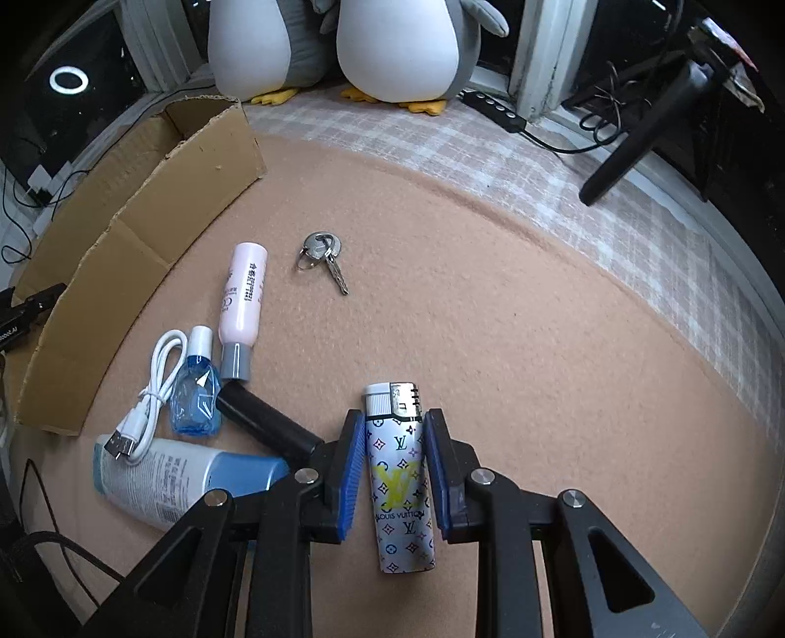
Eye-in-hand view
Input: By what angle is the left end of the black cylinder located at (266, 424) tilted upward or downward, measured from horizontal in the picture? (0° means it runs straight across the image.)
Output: 36 degrees upward
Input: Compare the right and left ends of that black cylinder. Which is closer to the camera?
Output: the right end
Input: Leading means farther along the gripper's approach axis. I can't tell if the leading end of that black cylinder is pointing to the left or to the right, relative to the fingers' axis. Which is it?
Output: to the left
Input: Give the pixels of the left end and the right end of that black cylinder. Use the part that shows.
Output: (220, 389) and (313, 456)
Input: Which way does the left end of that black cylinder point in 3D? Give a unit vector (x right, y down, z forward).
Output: x=-0.88, y=-0.43, z=0.20
